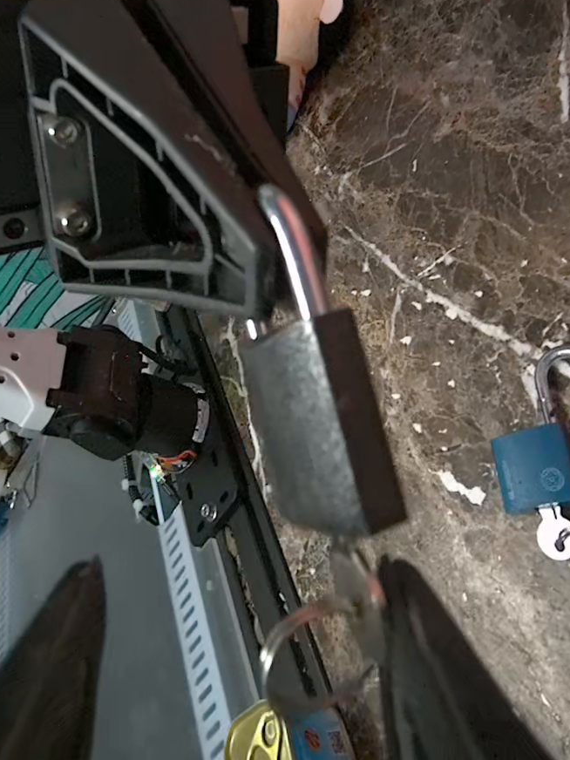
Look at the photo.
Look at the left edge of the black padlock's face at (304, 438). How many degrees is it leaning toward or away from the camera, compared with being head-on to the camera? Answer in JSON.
{"direction": "away", "degrees": 53}

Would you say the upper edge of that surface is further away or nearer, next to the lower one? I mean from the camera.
nearer

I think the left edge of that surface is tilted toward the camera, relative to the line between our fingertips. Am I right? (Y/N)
N

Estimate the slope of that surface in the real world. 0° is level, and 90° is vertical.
28°

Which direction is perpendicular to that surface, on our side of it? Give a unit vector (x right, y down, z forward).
(-0.78, 0.23, -0.57)

